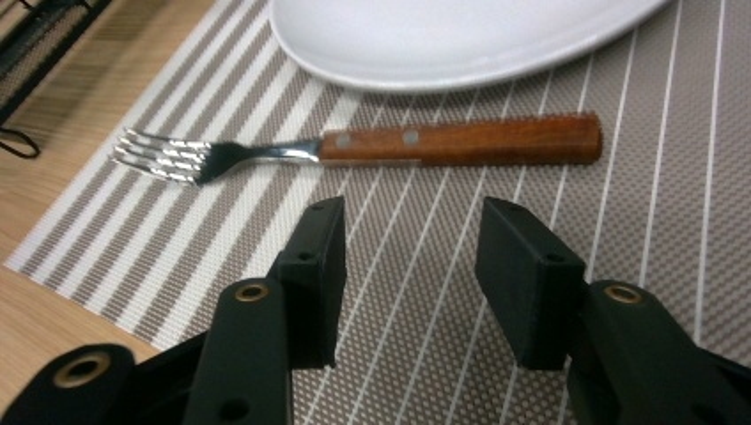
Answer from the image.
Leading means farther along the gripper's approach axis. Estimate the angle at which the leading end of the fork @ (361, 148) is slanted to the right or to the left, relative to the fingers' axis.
69 degrees left.

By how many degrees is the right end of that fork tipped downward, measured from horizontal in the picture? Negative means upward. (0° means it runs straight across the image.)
-4

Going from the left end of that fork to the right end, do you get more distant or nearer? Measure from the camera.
Nearer.

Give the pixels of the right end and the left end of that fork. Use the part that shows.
(603, 133) and (113, 165)

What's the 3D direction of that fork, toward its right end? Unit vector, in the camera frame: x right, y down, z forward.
[0.93, 0.00, -0.37]

